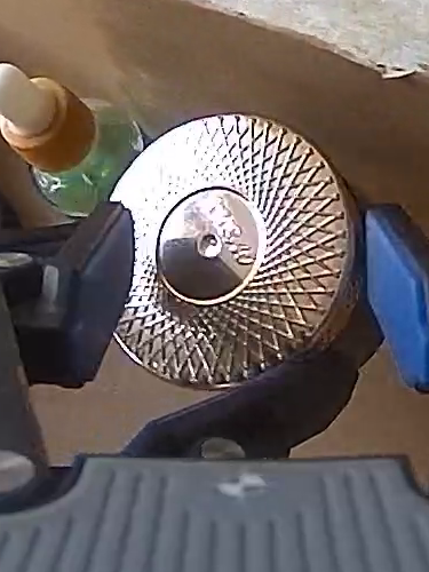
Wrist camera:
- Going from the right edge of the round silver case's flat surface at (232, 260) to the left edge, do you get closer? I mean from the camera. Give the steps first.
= Normal (right, down, forward): (-0.30, -0.19, -0.94)
Result: No.
